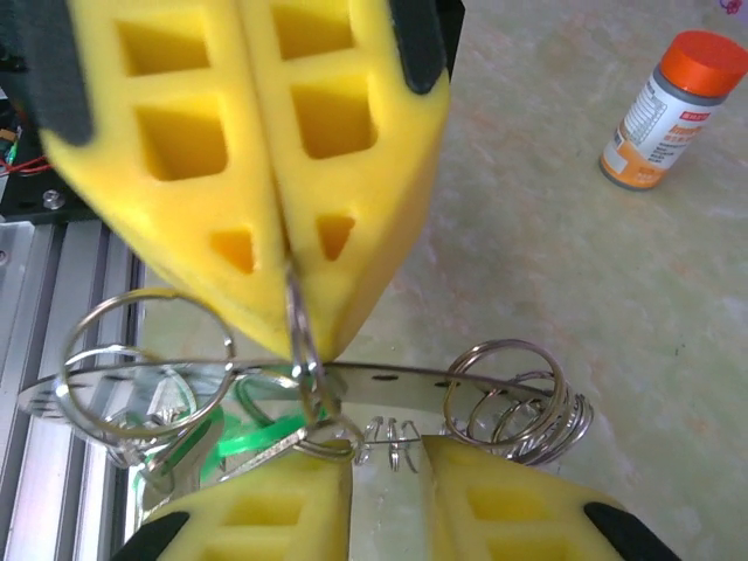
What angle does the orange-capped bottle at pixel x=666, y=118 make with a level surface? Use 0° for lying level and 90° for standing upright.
88 degrees
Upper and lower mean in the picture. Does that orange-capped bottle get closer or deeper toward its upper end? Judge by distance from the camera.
Closer
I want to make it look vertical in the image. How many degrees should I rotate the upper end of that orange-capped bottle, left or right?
Turn it left by 36 degrees
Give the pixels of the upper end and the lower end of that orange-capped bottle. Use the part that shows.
x=726, y=37 and x=618, y=185
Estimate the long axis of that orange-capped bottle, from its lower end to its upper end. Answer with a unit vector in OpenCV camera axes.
[0.11, -0.57, -0.81]
